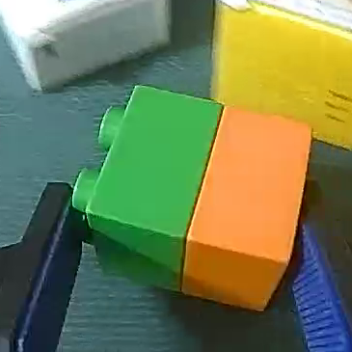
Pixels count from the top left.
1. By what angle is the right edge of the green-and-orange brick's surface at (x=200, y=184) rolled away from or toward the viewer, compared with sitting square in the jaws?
0 degrees
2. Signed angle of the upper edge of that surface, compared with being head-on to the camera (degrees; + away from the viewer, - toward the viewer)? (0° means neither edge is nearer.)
28
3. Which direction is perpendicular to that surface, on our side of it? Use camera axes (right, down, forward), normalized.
x=0.00, y=-0.48, z=-0.88
